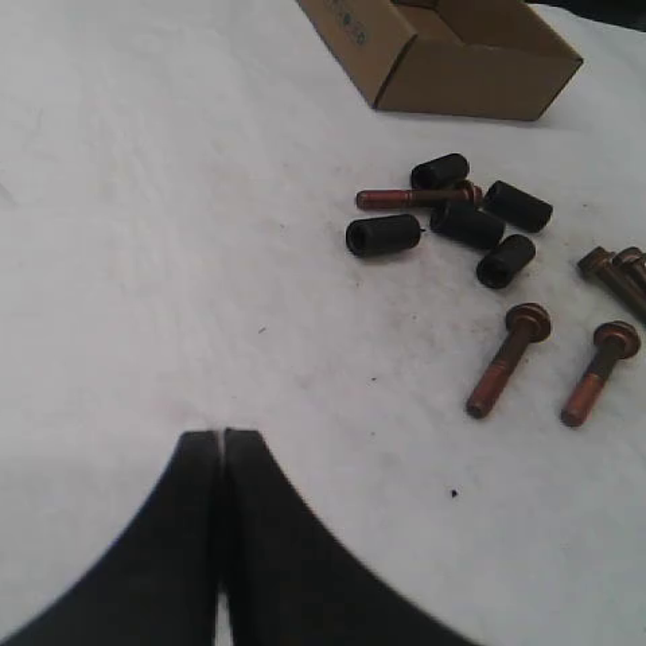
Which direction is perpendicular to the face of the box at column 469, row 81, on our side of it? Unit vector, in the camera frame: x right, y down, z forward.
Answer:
[0.38, 0.79, -0.48]
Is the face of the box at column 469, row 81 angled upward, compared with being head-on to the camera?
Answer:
no
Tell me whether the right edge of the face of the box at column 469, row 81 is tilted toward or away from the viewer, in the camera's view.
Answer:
away from the viewer
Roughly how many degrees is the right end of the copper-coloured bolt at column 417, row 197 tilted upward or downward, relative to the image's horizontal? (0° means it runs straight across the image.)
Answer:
5 degrees upward
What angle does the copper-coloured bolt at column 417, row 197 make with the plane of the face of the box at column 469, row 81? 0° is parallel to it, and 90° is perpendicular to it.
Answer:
0 degrees
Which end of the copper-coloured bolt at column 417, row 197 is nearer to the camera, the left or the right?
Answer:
the left end
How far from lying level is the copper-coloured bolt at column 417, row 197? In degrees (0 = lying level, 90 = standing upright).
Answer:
6 degrees
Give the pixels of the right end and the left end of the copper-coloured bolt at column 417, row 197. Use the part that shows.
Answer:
column 482, row 192 and column 356, row 203
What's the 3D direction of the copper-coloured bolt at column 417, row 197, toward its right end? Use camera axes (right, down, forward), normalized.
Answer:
[0.87, -0.14, 0.47]
